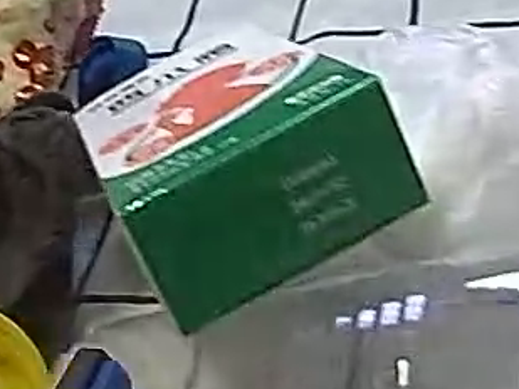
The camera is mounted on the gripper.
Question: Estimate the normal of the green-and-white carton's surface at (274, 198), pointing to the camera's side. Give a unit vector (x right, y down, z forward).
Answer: (0.20, 0.17, -0.97)

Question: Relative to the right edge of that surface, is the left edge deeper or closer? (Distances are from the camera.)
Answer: closer

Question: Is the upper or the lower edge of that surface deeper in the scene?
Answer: lower

